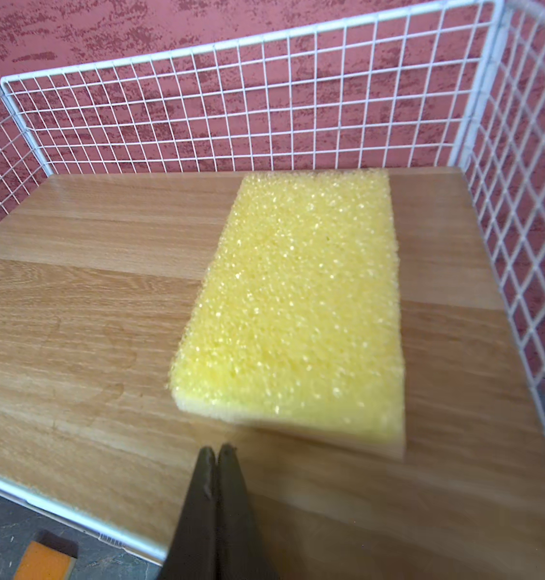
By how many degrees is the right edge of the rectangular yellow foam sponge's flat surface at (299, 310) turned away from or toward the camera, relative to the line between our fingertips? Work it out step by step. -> Normal (right, down, forward): x=-0.03, y=-0.65, z=-0.76
Line between the fingertips: x=0.98, y=-0.01, z=0.19
Result: toward the camera by 10°
